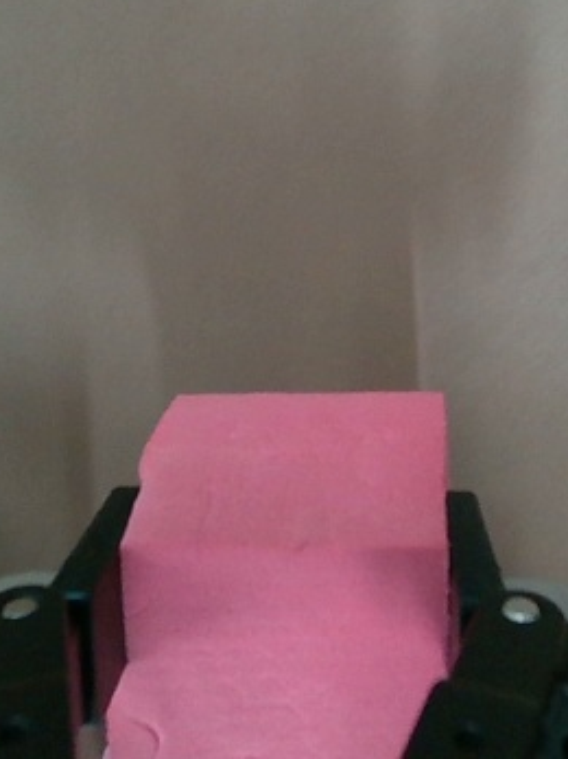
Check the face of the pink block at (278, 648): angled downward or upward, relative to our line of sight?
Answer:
downward
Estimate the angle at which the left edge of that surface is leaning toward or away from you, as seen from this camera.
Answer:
away from me by 6°
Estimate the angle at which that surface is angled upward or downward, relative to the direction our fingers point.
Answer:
downward by 4°
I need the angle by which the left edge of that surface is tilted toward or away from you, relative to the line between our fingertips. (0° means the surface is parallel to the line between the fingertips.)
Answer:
away from me by 1°
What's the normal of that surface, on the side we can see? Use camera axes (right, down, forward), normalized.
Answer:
[-0.08, 0.32, -0.94]
